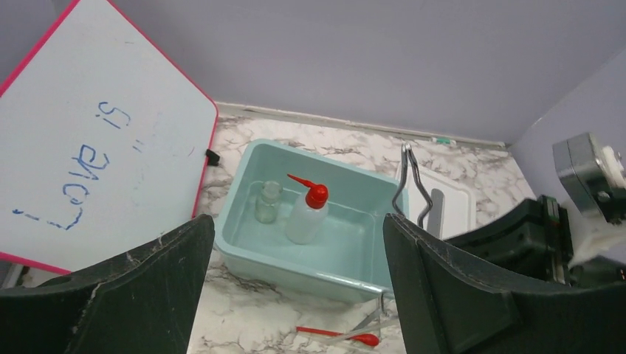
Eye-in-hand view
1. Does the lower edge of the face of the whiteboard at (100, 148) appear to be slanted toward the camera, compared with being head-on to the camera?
yes
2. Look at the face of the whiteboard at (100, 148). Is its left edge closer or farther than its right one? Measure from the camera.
closer
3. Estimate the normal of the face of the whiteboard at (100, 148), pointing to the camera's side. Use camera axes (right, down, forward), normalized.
(0.89, -0.25, -0.37)
